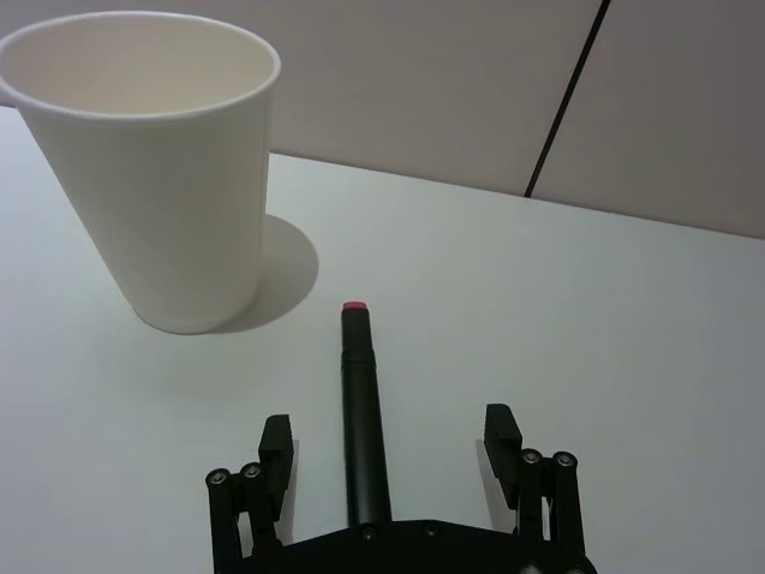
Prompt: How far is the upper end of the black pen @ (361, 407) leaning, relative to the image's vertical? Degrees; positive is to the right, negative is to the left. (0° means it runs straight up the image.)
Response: -5

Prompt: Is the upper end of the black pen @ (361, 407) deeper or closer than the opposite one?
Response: deeper

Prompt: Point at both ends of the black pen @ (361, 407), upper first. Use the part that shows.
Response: (352, 301) and (370, 523)

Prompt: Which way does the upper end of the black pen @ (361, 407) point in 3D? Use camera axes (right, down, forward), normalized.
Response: [-0.11, -0.73, 0.68]

